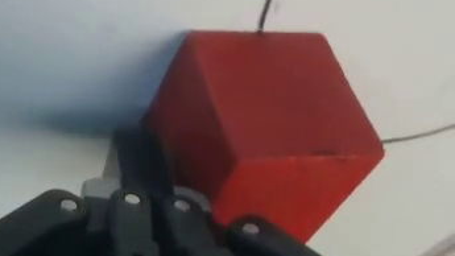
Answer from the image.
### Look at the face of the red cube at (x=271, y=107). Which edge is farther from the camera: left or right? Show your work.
Normal (right, down, forward): (0.26, -0.82, -0.51)
Result: right

